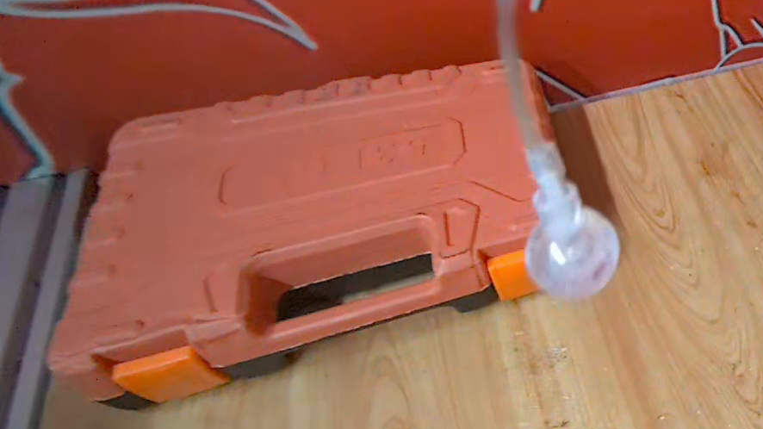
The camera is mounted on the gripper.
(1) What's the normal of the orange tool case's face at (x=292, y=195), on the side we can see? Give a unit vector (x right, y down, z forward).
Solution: [-0.34, -0.59, -0.73]
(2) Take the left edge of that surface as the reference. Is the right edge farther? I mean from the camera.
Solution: no
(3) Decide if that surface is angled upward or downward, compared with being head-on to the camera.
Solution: upward
